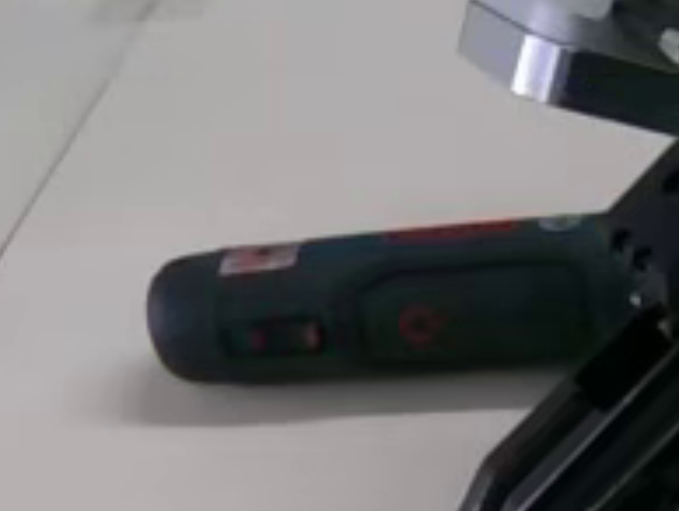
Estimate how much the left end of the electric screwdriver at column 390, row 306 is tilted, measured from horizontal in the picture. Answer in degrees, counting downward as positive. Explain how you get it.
Ends: left column 147, row 321; right column 628, row 291
Result: 4

